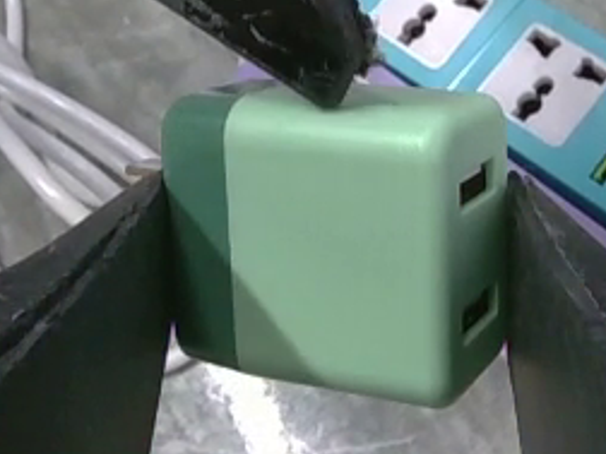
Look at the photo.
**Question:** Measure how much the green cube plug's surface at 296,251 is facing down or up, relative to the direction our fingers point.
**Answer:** 38° up

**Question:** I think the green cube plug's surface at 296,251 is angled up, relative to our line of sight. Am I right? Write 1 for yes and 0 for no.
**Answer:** 0

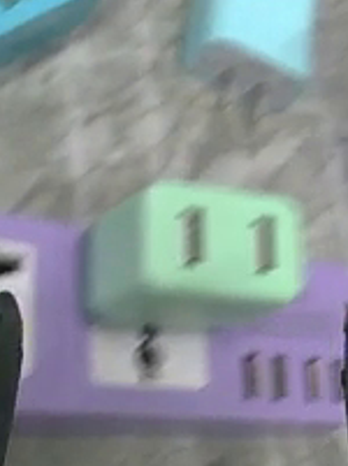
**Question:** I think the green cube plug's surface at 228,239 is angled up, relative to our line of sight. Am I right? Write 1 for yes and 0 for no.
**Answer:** 1

